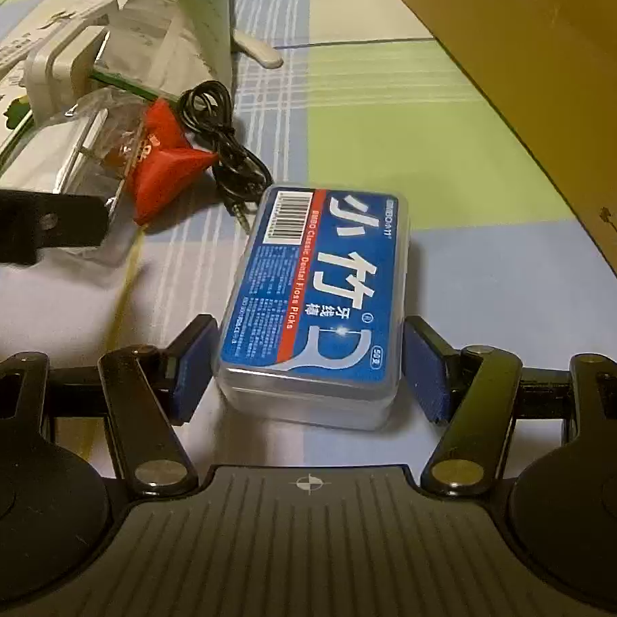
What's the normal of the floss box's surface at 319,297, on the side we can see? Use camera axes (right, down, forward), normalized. x=-0.02, y=-0.54, z=-0.84
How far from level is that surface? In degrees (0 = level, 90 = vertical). 2 degrees
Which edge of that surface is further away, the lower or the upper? upper
